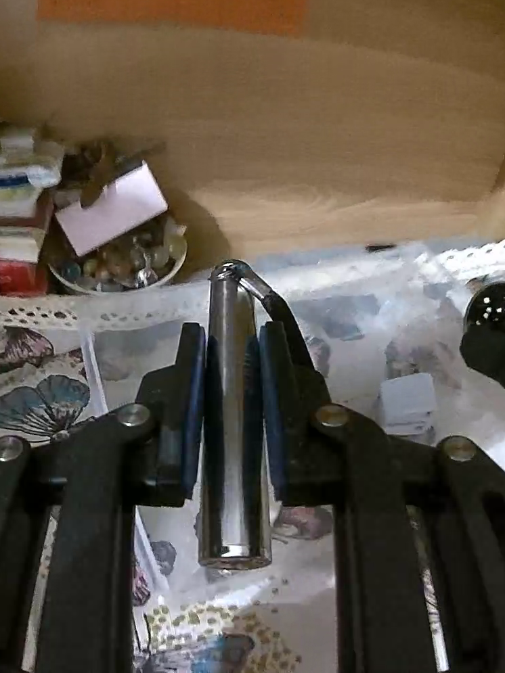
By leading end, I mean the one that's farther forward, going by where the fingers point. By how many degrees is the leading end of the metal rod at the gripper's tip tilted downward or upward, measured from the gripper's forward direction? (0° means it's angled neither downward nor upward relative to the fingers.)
21 deg upward
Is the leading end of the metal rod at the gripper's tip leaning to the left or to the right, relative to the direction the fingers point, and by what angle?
0 deg
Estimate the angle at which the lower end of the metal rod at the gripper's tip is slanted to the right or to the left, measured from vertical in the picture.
1 deg to the right
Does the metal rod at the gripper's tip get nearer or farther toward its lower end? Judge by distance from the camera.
Nearer
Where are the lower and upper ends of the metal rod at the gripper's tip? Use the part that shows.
235,569 and 231,262
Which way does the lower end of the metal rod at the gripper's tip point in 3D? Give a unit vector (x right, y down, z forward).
x=0.04, y=0.77, z=-0.63
